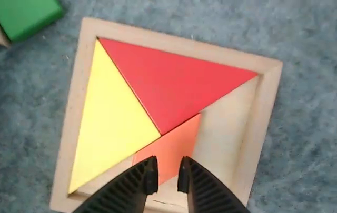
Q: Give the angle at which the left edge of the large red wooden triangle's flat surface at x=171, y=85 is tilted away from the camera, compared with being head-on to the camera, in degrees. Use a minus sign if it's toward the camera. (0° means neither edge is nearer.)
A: -1
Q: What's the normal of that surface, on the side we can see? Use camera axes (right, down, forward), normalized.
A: [0.01, 0.00, -1.00]
